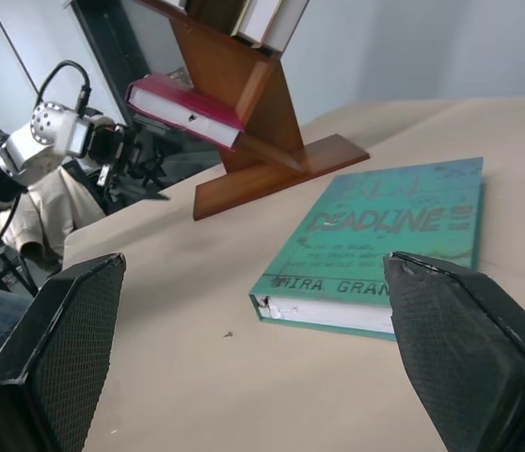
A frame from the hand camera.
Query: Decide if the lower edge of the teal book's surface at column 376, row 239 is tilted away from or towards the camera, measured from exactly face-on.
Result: Towards
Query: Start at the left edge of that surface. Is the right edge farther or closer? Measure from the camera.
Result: Closer
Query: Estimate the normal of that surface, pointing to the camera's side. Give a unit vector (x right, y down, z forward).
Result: x=-0.33, y=-0.85, z=-0.42
